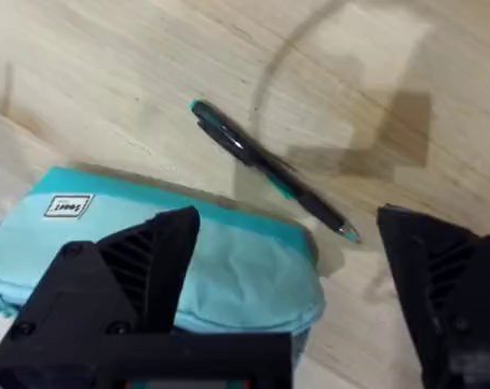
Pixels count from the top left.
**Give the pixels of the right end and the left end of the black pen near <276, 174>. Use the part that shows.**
<361, 241> and <190, 105>

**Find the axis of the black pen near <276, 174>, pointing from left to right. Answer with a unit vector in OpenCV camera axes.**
[0.78, 0.62, -0.06]

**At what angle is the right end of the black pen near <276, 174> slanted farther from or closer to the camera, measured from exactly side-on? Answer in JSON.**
{"direction": "closer", "degrees": 2}

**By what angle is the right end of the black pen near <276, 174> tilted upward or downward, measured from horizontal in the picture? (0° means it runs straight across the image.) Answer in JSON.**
{"direction": "down", "degrees": 39}

